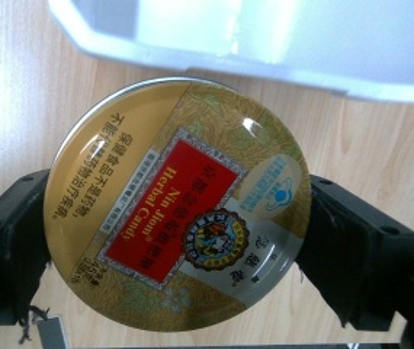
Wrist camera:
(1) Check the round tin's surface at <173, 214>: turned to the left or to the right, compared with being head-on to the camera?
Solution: Right
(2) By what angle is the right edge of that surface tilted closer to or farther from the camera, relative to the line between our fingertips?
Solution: Farther by 2 degrees
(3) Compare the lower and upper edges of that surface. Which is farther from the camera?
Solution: Lower
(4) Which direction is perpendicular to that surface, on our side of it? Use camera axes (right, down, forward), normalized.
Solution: x=0.25, y=0.27, z=-0.93
